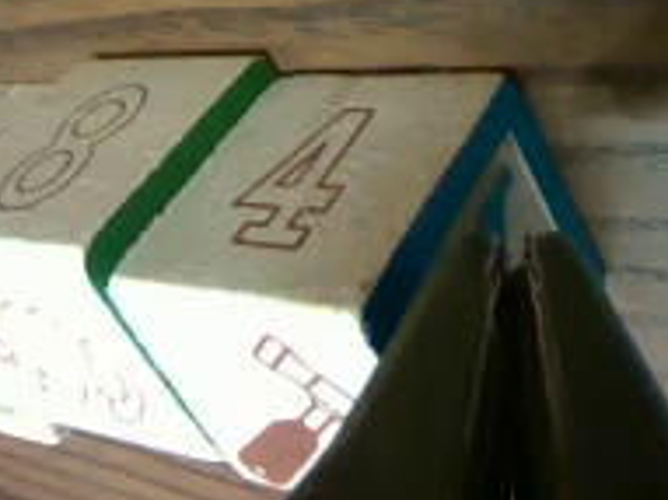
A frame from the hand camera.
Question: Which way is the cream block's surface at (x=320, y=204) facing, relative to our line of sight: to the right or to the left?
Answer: left

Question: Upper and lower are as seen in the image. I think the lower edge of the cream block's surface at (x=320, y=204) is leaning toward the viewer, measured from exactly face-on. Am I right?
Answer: yes

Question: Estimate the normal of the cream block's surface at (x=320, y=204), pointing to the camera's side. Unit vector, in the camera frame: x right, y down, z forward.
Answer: [-0.43, -0.69, -0.59]

